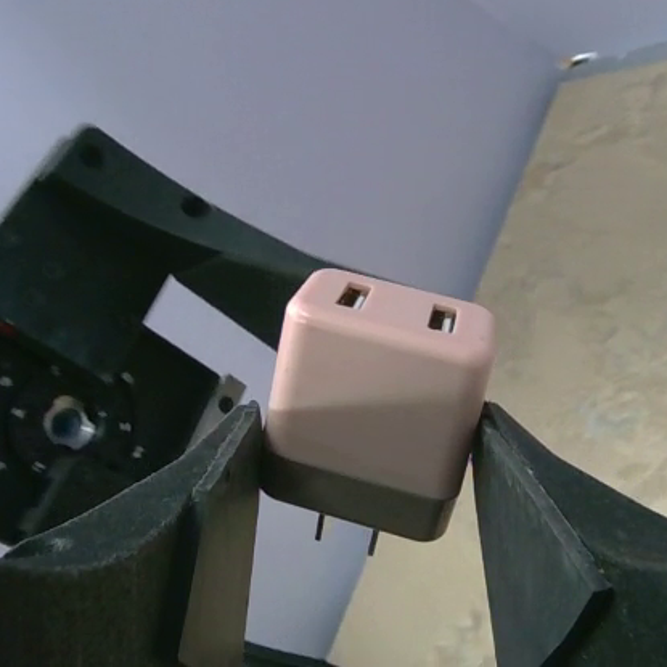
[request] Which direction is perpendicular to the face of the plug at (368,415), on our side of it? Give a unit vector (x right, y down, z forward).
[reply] [-0.16, 0.35, -0.92]
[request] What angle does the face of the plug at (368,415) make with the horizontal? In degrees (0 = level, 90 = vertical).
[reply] 66°
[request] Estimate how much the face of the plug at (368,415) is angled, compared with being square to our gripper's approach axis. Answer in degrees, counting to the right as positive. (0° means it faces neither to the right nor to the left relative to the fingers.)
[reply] -7
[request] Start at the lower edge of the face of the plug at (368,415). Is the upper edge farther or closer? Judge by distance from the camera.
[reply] closer
